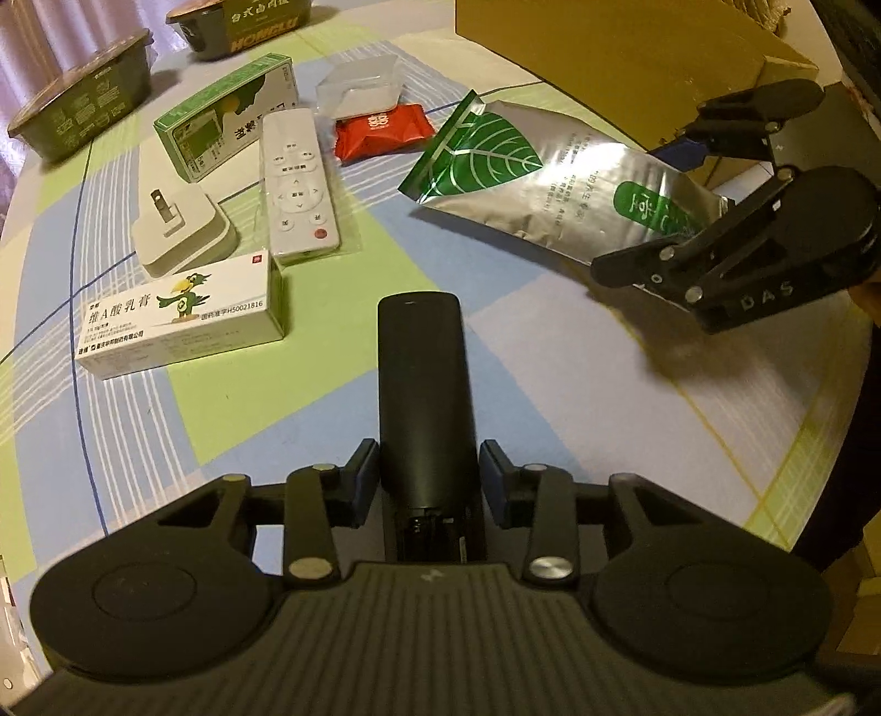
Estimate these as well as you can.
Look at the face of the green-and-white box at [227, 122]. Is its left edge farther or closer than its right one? closer
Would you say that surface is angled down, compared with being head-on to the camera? yes
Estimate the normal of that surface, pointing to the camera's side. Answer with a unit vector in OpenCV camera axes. x=0.79, y=0.55, z=-0.28
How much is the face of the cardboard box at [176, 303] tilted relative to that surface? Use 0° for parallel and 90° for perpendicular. 88°
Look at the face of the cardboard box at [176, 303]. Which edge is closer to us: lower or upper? the lower edge
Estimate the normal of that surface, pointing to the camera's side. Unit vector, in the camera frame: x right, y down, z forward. x=0.02, y=-0.43, z=-0.90
